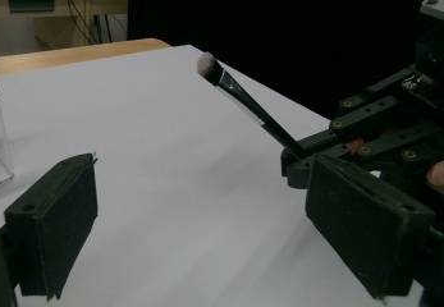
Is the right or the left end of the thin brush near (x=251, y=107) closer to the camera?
The left end
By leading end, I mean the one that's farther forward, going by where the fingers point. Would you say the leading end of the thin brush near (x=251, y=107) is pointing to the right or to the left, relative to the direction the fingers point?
To the right
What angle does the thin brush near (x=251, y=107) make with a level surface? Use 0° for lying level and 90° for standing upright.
32 degrees
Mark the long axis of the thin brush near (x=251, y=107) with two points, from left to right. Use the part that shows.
(x=198, y=59) and (x=305, y=157)
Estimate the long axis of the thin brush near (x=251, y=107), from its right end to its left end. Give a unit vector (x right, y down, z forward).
x=-0.58, y=-0.37, z=-0.73
